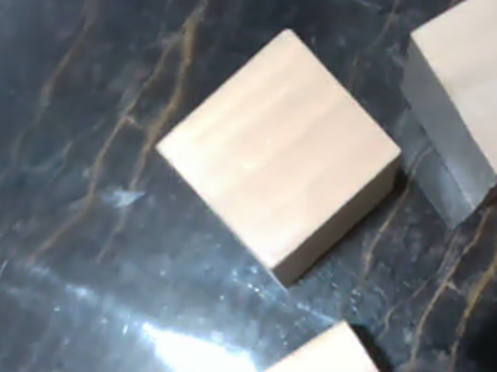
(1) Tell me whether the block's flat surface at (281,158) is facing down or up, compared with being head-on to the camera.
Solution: Up
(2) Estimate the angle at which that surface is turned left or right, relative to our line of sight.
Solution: Left by 3°
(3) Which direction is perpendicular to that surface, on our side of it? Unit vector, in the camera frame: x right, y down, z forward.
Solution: (-0.09, -0.21, -0.97)
